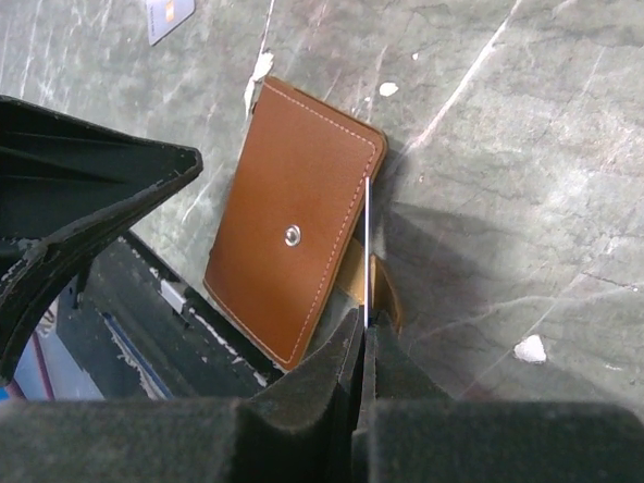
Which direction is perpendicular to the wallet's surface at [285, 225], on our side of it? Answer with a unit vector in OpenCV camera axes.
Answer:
(-0.69, -0.02, -0.72)
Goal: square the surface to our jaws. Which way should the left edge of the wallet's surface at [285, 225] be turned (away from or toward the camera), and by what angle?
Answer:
Turn it 36 degrees toward the camera.
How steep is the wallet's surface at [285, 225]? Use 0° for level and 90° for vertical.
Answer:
3 degrees.
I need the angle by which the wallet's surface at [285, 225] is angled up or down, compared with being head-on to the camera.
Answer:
4 degrees up.
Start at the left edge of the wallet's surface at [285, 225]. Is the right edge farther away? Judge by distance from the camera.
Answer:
No.
